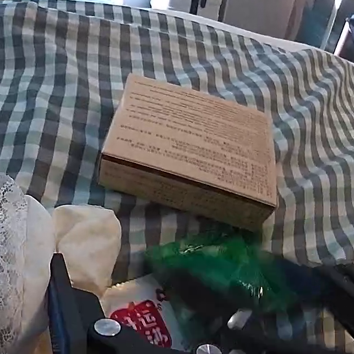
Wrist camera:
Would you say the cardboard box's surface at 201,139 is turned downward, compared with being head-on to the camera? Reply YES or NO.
NO
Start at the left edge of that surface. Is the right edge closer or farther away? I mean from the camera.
farther away
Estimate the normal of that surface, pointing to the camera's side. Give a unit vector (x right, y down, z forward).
x=0.25, y=-0.55, z=-0.79
